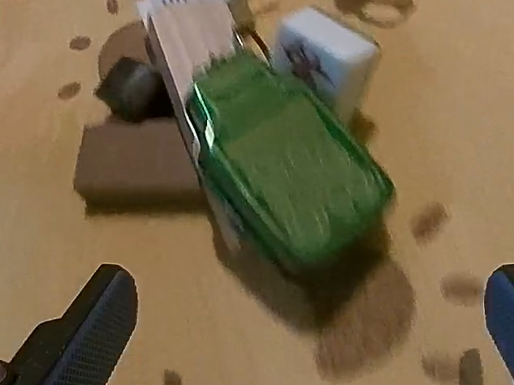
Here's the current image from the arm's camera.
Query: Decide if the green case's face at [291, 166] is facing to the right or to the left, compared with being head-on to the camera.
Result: right
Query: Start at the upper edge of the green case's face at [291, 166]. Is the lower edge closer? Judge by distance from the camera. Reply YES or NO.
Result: YES
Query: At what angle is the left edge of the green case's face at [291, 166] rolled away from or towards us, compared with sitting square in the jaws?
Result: 15° towards
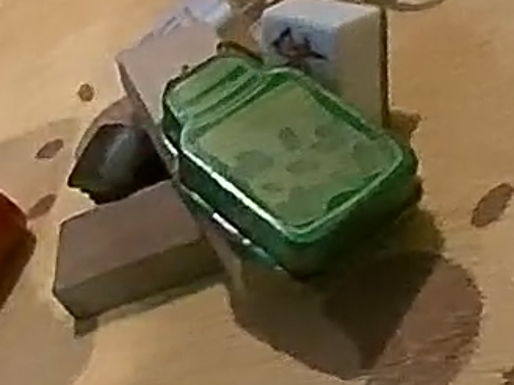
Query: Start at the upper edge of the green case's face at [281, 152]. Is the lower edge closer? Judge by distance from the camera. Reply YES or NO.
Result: YES
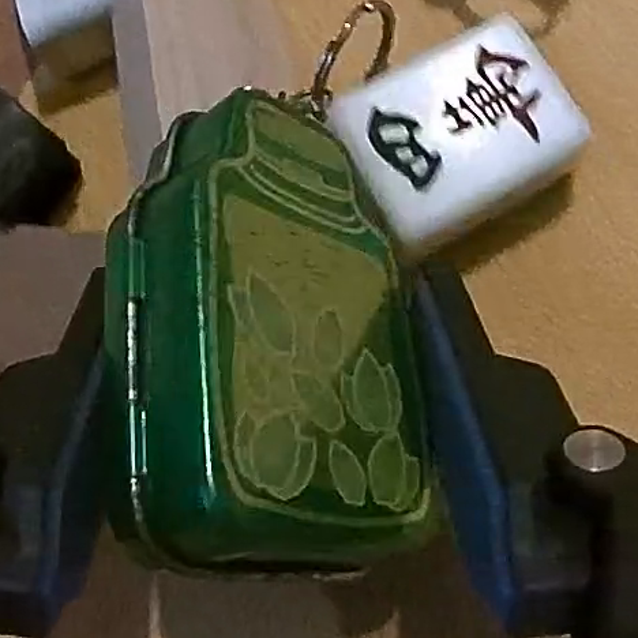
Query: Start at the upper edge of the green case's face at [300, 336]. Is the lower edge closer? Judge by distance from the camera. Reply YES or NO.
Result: YES
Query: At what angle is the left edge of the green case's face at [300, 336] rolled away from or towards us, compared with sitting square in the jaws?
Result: 34° towards
